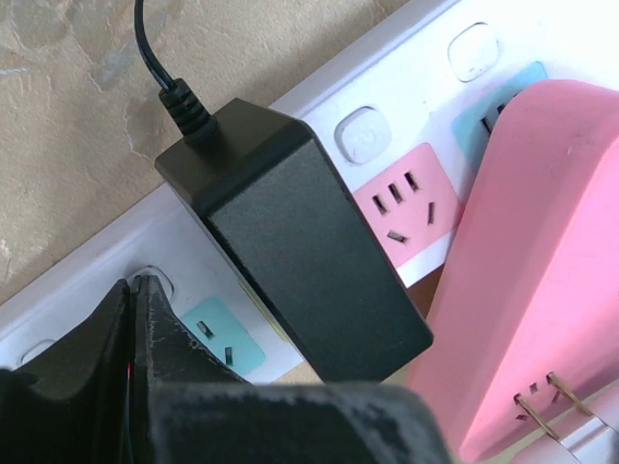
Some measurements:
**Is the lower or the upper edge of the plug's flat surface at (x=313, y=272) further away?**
lower

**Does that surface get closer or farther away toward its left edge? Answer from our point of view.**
closer

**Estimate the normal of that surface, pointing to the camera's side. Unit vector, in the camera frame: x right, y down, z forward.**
(0.43, 0.33, -0.84)

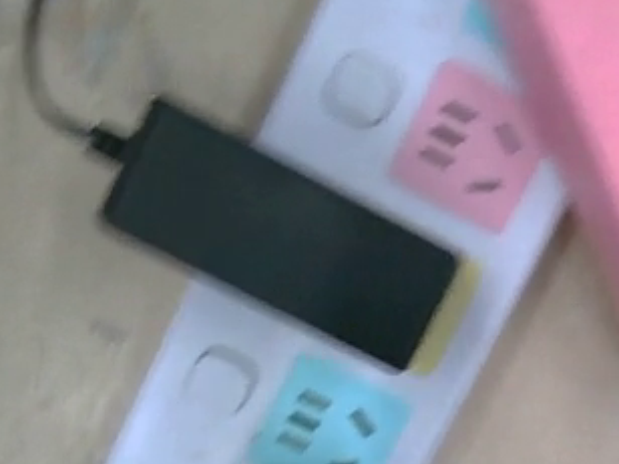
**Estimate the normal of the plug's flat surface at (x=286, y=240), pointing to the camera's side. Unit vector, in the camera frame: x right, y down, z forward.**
(-0.06, -0.02, -1.00)

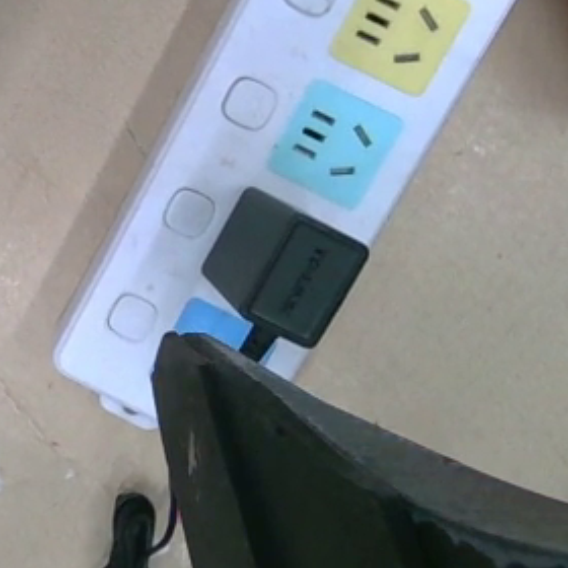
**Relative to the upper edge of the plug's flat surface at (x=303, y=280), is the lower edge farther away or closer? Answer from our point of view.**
farther away

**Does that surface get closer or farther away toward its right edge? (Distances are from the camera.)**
farther away

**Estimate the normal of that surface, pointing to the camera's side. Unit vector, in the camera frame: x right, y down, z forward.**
(0.28, 0.22, -0.93)

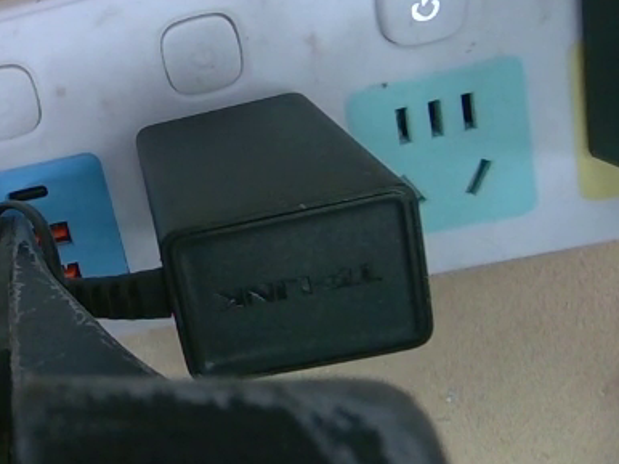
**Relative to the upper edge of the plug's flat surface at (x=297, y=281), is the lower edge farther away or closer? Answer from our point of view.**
farther away

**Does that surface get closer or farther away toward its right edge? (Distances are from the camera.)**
farther away

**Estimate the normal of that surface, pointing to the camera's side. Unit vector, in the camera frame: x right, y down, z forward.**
(0.32, 0.41, -0.86)

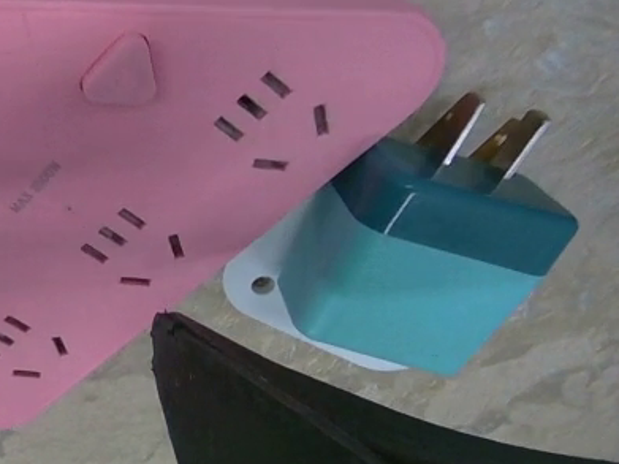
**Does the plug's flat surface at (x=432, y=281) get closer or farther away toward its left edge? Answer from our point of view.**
closer

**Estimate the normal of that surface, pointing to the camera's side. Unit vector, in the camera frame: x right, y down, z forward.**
(0.20, 0.51, -0.83)

